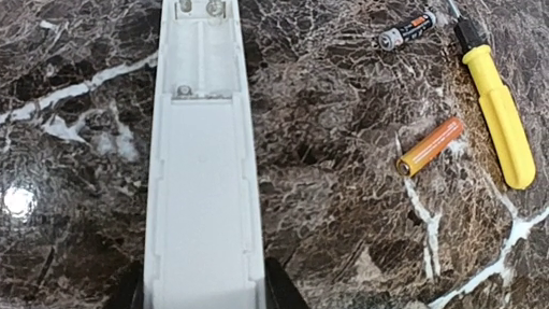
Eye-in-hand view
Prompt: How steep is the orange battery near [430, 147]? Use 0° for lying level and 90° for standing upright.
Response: 2°

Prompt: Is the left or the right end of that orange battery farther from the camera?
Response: right

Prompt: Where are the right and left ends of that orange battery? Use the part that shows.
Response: [460, 119] and [399, 174]

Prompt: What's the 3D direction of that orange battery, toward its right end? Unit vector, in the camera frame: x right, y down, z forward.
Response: (0.83, -0.48, 0.29)

